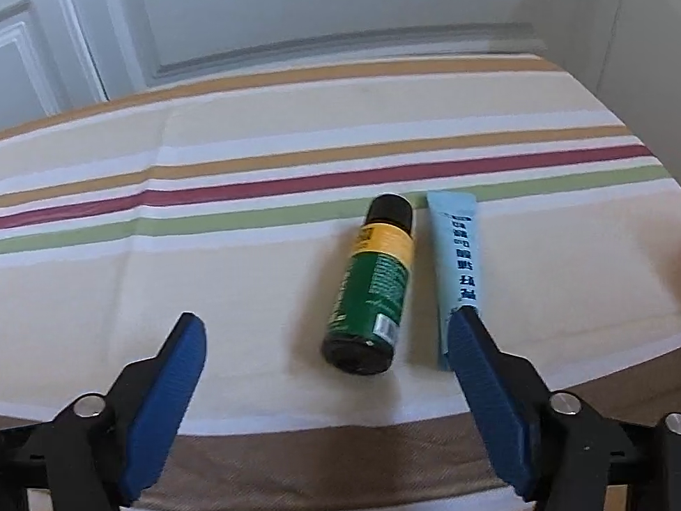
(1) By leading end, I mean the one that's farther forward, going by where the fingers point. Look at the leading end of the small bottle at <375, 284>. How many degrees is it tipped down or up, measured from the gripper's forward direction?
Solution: Up by 30°.
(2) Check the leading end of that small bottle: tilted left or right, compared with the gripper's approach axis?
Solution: Right.
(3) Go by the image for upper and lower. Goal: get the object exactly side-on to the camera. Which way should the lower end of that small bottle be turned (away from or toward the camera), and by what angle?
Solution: Turn it away from the camera by 37°.
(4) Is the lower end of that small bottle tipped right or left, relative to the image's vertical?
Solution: Left.
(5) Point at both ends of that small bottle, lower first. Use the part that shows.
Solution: <354, 374> and <394, 194>
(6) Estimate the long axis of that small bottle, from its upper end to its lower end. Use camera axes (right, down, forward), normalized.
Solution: x=-0.23, y=0.76, z=-0.61
